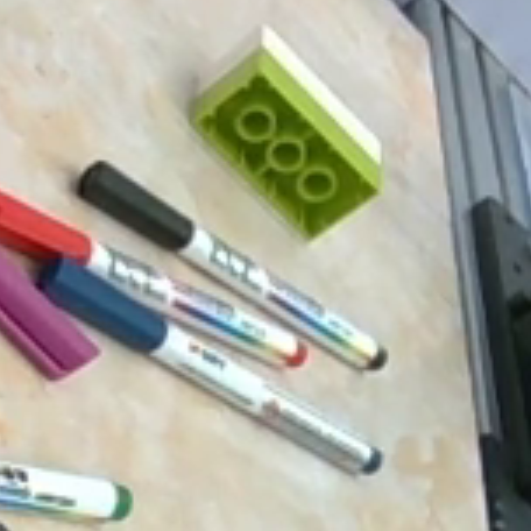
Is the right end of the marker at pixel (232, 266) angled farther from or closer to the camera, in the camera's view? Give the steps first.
Ends: right (385, 361); left (83, 174)
Axis, left to right (right, down, forward): [0.63, 0.41, 0.66]
Result: farther
